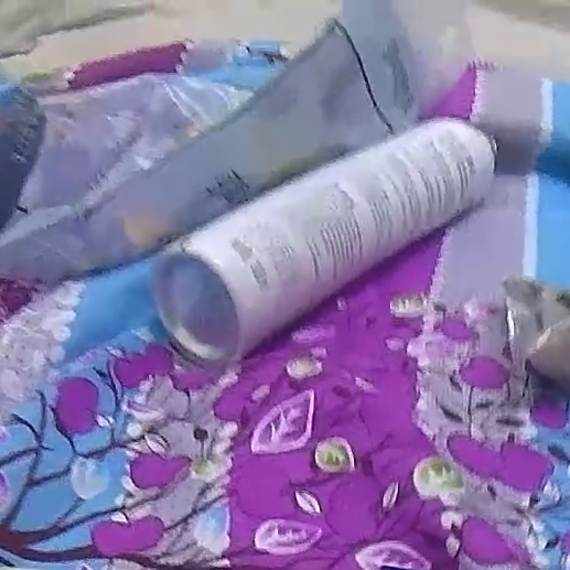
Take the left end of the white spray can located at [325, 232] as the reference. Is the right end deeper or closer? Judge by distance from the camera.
deeper
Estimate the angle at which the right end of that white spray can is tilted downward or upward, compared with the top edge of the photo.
31 degrees up
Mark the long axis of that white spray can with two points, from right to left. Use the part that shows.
[492, 143] and [169, 336]
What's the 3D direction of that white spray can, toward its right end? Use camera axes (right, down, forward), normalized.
(0.66, -0.43, 0.62)
